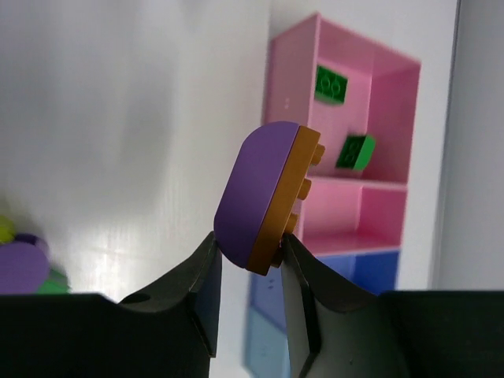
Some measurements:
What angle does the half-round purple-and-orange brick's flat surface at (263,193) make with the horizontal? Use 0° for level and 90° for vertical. 31°
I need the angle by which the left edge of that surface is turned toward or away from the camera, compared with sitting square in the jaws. 1° toward
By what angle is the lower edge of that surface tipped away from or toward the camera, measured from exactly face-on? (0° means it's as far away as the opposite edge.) 2° away
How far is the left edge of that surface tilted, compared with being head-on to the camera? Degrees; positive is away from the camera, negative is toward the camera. -3
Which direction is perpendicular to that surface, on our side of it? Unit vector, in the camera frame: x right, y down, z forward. [0.01, 0.02, -1.00]
